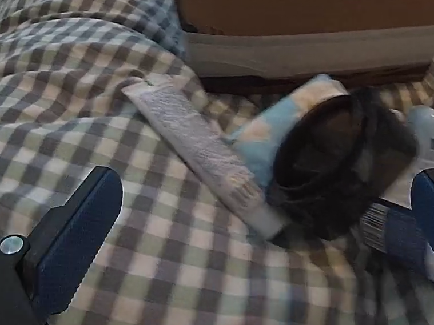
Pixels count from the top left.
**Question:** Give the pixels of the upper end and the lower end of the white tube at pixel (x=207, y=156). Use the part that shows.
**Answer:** (x=140, y=74) and (x=279, y=235)

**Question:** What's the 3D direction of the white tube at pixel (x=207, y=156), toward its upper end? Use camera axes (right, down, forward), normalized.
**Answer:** (-0.63, -0.73, 0.27)

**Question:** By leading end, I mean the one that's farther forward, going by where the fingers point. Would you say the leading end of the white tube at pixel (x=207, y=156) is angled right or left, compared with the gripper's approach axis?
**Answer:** left

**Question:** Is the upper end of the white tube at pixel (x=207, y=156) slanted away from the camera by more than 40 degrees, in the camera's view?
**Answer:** no

